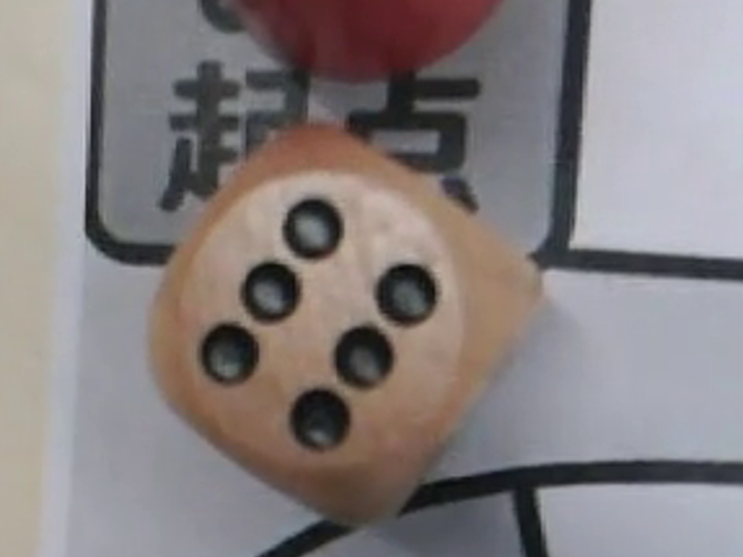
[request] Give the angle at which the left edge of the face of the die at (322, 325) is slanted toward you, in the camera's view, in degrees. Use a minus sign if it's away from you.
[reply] -6
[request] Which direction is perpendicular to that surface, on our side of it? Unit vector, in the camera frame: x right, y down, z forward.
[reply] [-0.07, -0.07, -0.99]
